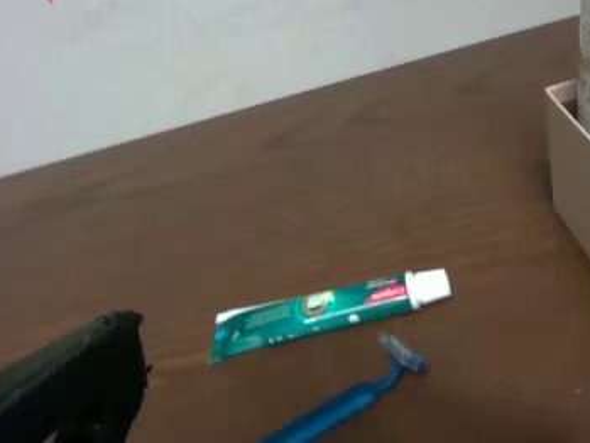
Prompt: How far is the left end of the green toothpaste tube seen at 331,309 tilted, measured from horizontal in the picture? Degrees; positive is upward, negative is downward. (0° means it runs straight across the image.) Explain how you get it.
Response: Ends: left 207,340; right 447,280
Result: -14

